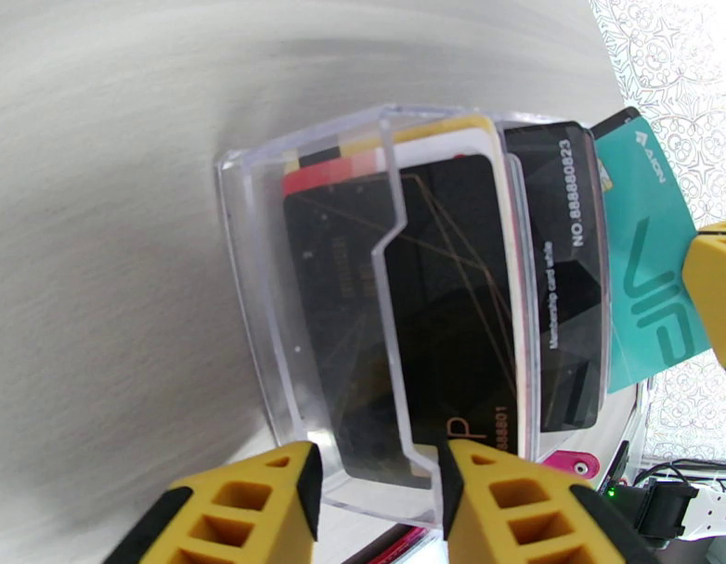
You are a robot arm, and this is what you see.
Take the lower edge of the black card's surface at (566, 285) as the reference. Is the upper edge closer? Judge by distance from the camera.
Yes
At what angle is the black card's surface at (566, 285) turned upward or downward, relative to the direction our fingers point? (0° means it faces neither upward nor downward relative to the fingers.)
20 deg upward
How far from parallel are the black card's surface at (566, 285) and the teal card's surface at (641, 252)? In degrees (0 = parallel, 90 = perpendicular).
23 deg
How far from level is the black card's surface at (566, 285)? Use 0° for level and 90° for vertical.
44 deg
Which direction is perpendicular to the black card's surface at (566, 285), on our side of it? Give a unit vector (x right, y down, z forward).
x=-0.07, y=0.14, z=-0.99
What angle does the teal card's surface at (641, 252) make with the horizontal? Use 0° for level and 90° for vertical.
66 deg
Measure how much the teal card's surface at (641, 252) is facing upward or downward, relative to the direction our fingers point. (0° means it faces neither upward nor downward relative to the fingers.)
16 deg upward
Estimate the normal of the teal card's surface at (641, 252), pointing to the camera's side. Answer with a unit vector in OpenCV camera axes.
x=-0.44, y=0.19, z=-0.88
